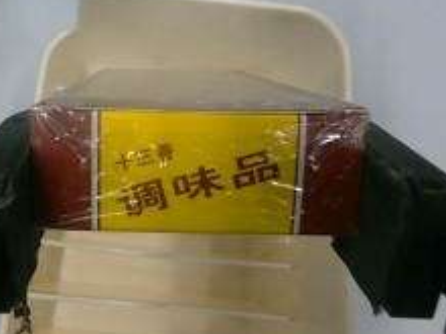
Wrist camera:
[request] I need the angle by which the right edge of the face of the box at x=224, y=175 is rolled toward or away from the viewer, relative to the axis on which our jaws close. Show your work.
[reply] Normal (right, down, forward): x=0.17, y=0.33, z=-0.93
Line between the fingertips: x=0.98, y=-0.01, z=0.19
Result: toward the viewer by 1°
